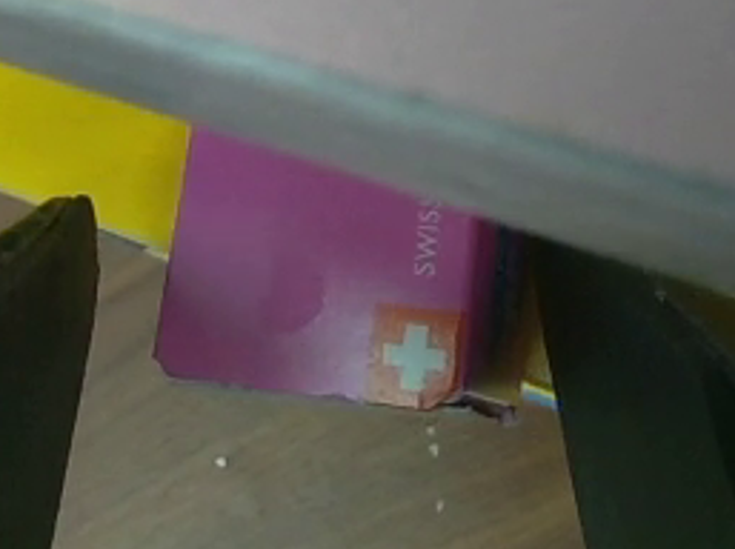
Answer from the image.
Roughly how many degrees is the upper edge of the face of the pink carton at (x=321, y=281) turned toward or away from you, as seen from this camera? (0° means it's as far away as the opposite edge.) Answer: 6° away
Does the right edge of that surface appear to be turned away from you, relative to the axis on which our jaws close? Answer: No
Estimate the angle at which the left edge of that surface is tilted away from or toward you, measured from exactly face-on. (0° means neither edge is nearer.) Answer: 18° away
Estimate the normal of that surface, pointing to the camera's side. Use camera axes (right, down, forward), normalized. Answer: (-0.26, -0.10, -0.96)
